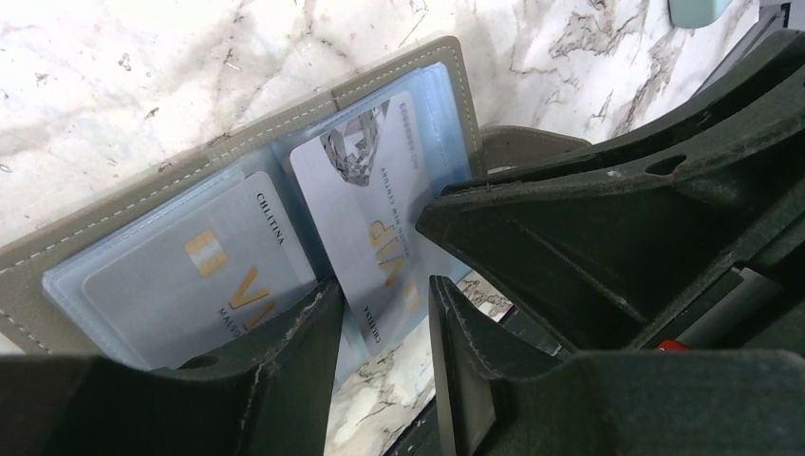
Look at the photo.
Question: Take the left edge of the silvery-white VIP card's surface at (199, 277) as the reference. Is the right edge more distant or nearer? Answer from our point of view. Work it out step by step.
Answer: Normal (right, down, forward): [0.75, 0.17, -0.63]
Result: More distant

